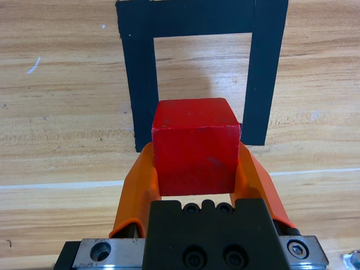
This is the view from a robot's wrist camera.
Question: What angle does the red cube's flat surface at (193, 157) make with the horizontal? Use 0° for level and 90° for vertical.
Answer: 4 degrees

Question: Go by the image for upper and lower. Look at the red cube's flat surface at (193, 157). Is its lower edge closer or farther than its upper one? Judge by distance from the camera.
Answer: farther

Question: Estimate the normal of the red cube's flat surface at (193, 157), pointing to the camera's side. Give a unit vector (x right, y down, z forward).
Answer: [-0.03, 0.46, -0.89]

